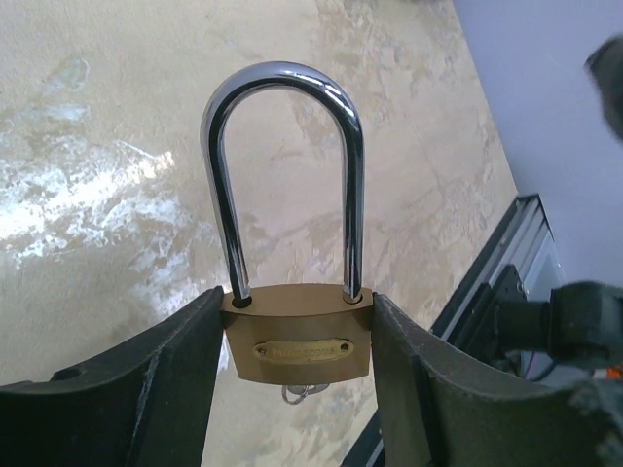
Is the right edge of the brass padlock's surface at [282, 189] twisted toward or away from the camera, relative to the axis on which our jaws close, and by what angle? 41 degrees away
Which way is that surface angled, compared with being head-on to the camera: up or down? up
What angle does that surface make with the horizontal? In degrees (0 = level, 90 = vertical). 0 degrees
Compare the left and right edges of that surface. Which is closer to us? left
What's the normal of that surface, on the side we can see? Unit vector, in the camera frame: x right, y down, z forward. (0.65, -0.12, -0.75)
